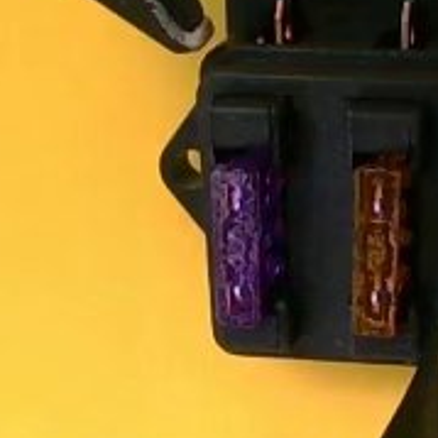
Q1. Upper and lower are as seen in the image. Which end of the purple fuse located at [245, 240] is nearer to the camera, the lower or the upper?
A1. the upper end

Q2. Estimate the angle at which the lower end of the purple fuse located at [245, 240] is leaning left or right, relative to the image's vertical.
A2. 2 degrees right

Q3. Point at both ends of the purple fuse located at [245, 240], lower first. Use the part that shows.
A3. [248, 326] and [242, 155]

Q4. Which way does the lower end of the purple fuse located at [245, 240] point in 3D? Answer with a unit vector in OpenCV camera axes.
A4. (0.04, 0.94, 0.33)

